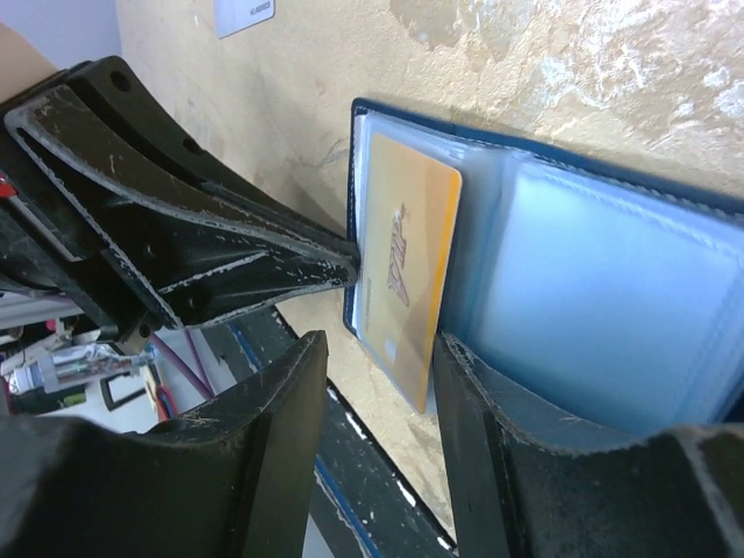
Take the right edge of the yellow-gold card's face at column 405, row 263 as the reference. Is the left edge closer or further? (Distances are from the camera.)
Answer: Further.
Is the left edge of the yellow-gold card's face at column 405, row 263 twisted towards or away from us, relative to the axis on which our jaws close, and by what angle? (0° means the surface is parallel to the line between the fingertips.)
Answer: Away from us by 63°.
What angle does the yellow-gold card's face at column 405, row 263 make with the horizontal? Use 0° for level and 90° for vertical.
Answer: 10°.
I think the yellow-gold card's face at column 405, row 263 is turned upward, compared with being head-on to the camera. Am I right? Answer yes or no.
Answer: No.
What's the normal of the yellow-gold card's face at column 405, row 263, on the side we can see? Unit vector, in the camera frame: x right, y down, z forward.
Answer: (-0.90, 0.18, -0.40)
